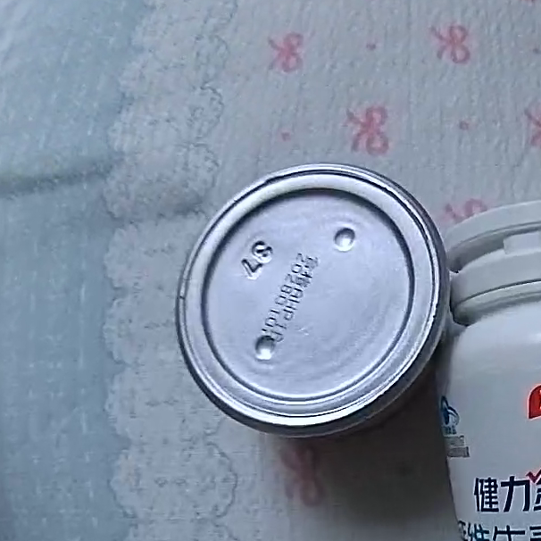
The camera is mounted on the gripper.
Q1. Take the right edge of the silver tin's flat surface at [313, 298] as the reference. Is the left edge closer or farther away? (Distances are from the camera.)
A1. Farther away.

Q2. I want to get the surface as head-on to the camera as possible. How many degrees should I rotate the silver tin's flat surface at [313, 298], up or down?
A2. Turn it 14 deg down.

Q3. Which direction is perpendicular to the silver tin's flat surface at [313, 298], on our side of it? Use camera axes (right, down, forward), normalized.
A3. [-0.29, -0.28, -0.91]

